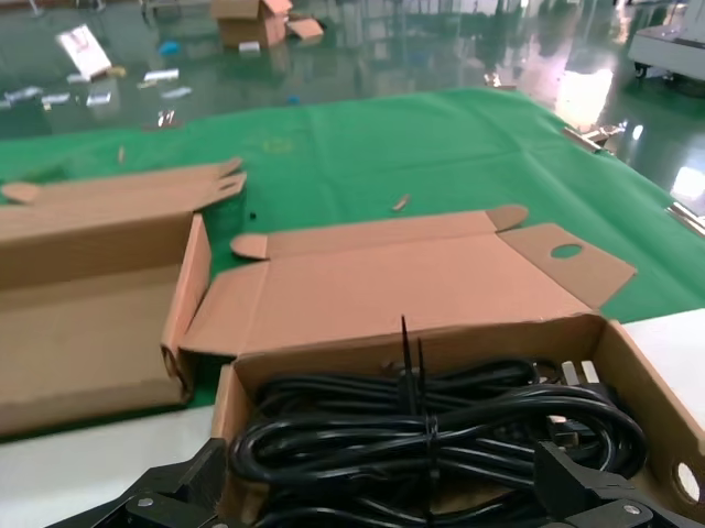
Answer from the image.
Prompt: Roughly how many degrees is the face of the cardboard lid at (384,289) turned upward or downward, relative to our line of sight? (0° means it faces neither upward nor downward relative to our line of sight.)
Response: 64 degrees up.

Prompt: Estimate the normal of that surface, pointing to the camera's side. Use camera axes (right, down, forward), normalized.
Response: (-0.10, -0.92, -0.37)

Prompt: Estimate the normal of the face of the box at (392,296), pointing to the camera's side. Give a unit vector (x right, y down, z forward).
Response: (-0.10, -0.92, -0.38)

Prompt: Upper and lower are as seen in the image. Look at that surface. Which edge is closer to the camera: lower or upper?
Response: Lower.

